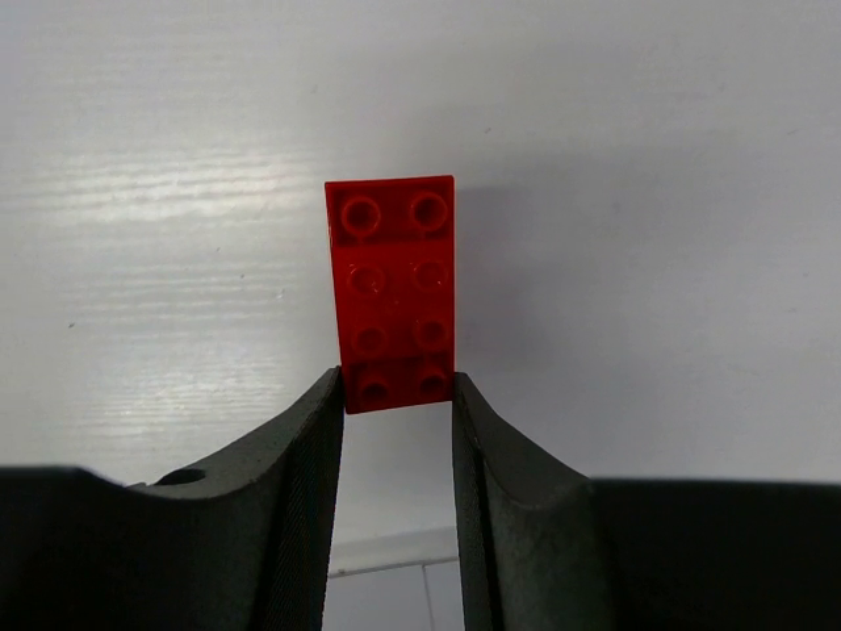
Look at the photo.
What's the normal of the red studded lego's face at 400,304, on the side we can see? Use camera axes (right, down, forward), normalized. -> [0.17, 0.31, -0.94]
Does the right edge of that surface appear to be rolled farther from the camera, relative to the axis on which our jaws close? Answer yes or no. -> yes
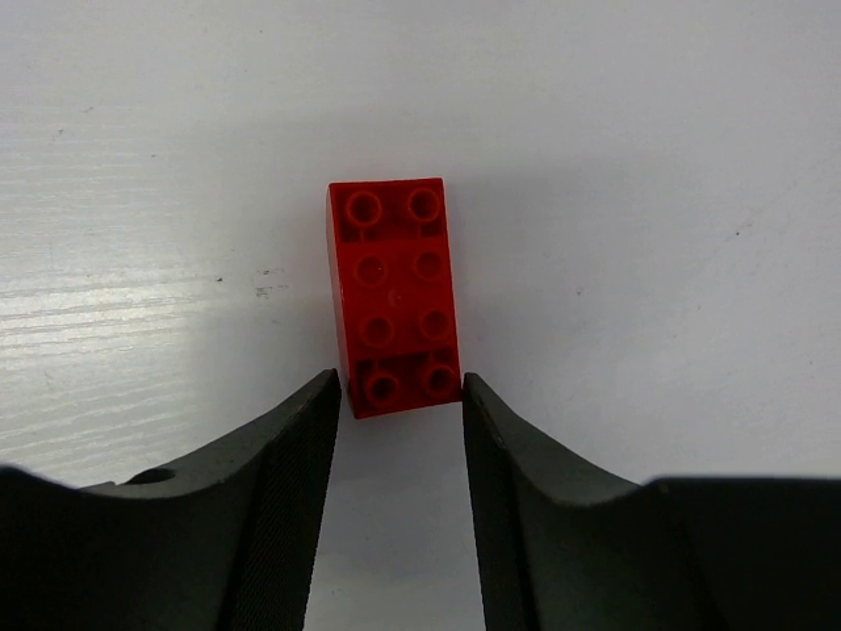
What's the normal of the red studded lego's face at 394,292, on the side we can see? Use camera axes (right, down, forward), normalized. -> [0.25, 0.04, -0.97]
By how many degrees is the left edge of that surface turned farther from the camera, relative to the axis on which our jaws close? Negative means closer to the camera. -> -14
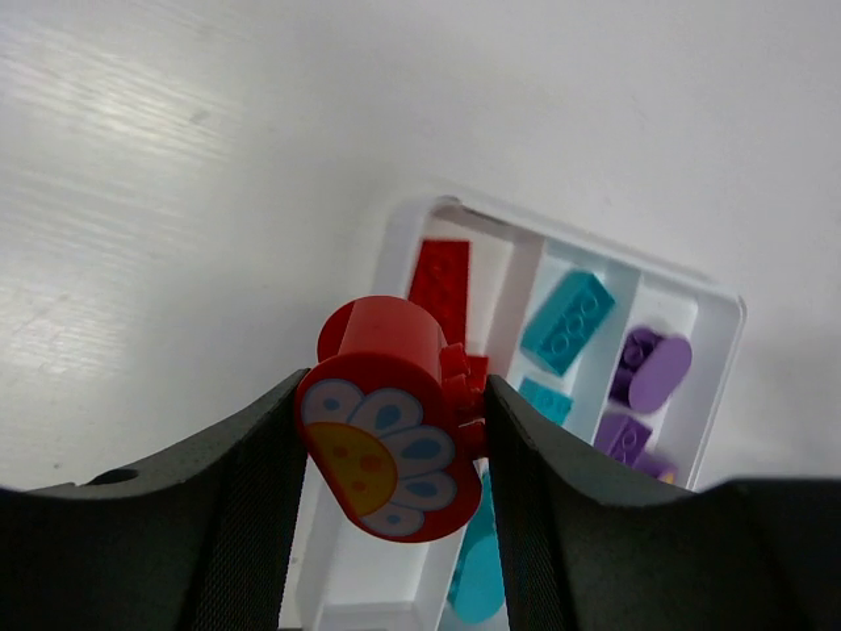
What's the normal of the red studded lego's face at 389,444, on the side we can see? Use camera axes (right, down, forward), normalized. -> [-0.03, 0.45, -0.89]
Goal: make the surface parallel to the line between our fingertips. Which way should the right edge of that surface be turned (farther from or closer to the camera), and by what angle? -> turn it 1° farther from the camera
